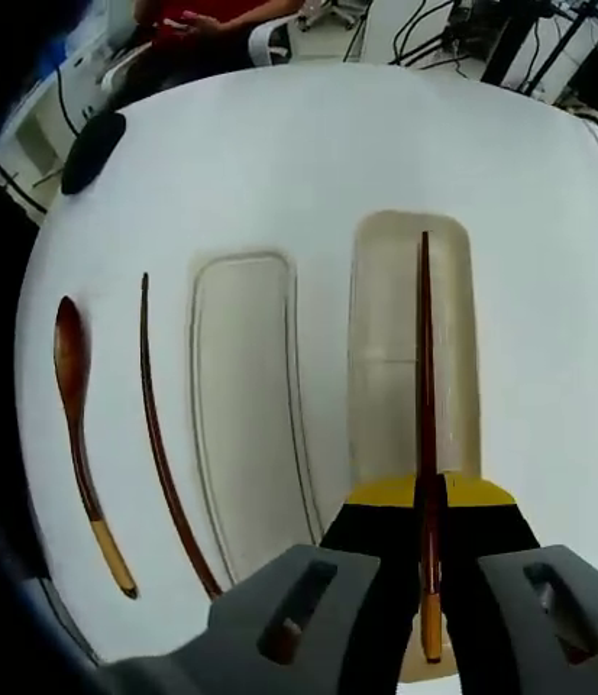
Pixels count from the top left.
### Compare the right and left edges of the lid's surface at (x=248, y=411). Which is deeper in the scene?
Left.

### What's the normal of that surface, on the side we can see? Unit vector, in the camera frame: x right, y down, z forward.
(-0.17, -0.19, -0.97)

